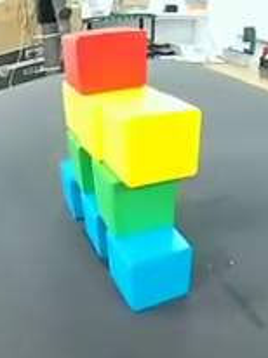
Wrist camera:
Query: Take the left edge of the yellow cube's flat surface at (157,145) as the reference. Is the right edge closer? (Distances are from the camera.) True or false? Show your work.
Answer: Normal (right, down, forward): x=0.31, y=0.34, z=-0.89
Result: False
